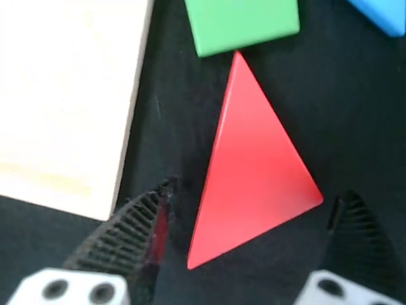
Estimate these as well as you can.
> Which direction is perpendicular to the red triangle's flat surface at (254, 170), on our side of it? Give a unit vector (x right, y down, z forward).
x=0.03, y=0.29, z=-0.96
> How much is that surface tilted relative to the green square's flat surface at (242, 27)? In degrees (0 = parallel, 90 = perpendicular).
5°.
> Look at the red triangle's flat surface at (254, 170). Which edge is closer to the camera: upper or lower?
The upper edge.
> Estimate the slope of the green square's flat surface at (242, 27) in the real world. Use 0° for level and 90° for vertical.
2°.
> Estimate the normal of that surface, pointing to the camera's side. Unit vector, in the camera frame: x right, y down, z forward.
x=-0.02, y=0.36, z=-0.93
